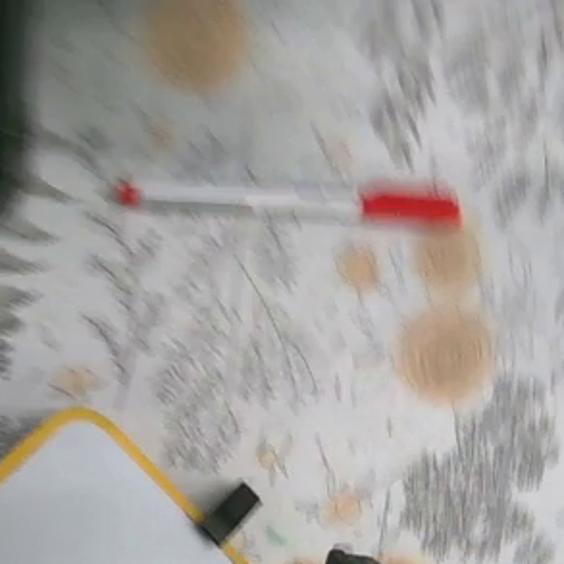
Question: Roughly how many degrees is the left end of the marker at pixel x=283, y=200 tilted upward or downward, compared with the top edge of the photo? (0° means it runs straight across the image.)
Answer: 2° up.

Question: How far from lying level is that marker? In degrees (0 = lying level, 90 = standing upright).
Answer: 1°.

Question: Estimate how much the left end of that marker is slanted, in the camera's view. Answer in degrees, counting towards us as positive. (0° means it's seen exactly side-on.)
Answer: 7

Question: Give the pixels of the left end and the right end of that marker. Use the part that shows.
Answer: x=114, y=194 and x=462, y=208

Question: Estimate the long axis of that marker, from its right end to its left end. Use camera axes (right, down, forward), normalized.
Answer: (-0.99, -0.06, -0.12)

